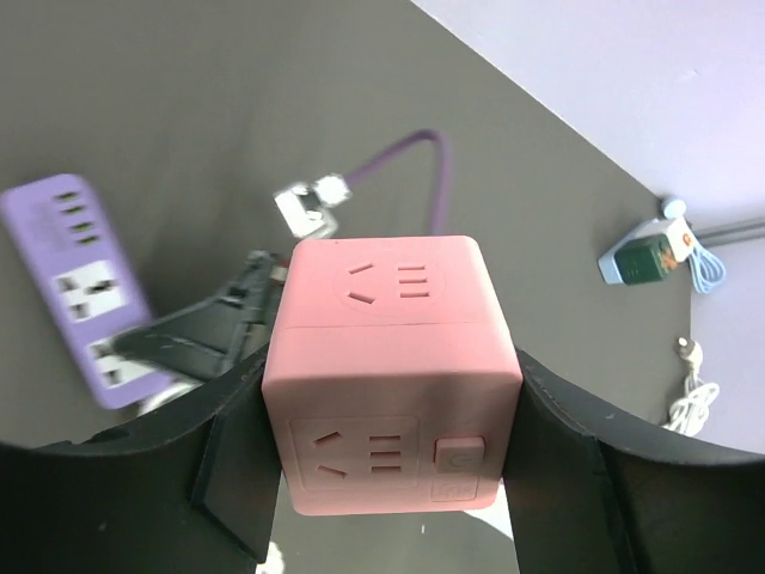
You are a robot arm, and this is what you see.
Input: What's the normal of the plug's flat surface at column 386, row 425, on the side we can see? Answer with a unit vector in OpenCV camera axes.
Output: (0.03, 0.55, -0.84)
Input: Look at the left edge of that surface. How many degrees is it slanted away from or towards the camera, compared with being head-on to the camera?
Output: 4 deg towards
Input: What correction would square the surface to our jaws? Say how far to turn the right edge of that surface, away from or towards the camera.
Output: turn it 3 deg towards the camera
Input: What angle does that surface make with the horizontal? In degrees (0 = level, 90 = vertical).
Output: 50 deg
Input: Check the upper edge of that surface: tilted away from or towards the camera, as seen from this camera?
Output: towards
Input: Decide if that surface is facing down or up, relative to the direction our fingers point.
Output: up
